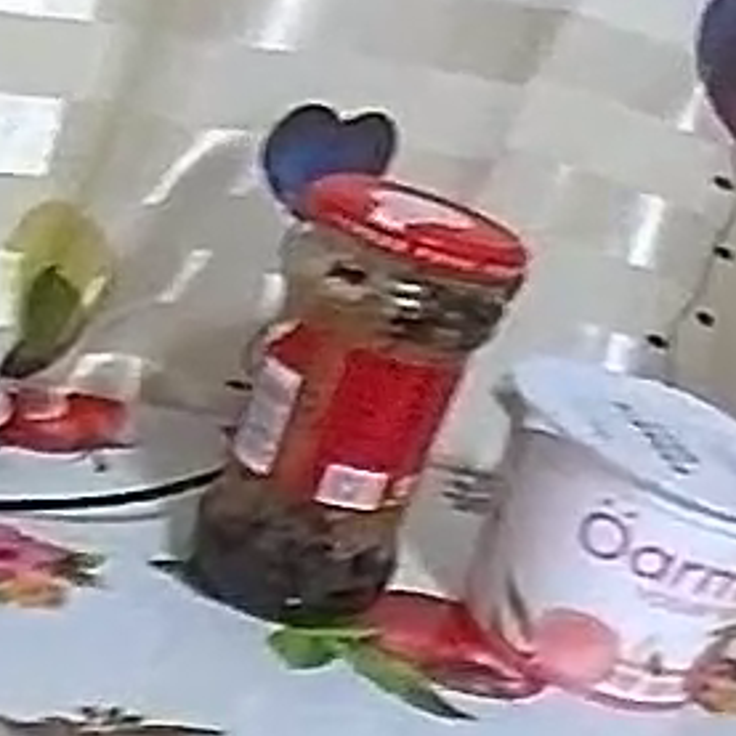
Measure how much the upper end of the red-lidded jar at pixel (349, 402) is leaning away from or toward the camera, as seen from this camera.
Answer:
19° toward the camera.
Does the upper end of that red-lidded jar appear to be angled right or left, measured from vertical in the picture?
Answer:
Right.
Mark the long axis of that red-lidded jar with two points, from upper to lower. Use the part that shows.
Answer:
(439, 192) and (263, 616)
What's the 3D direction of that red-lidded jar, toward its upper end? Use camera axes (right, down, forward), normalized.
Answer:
[0.34, -0.89, -0.30]
